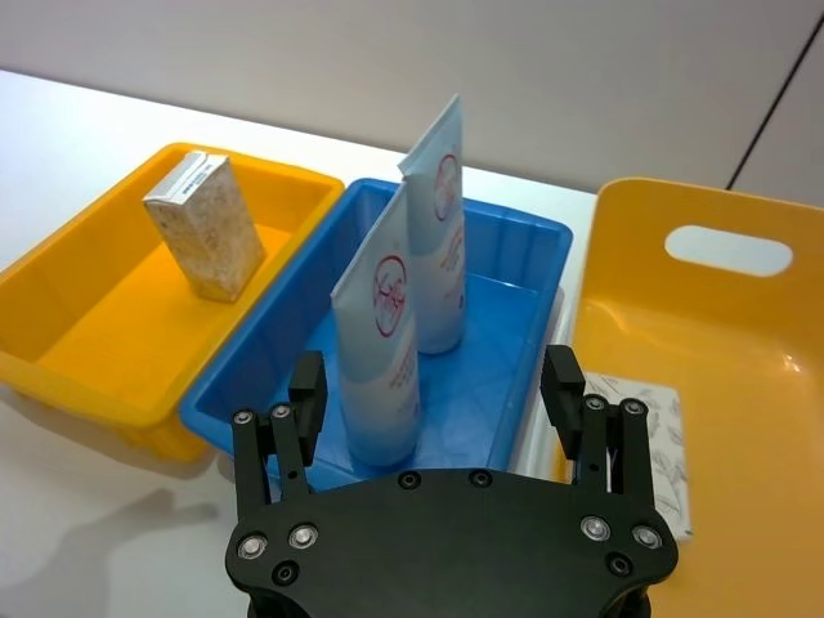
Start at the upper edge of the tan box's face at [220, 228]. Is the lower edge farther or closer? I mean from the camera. farther
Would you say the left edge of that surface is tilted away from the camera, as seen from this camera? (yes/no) no
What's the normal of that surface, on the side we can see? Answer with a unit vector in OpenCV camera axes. (0.93, 0.26, -0.25)
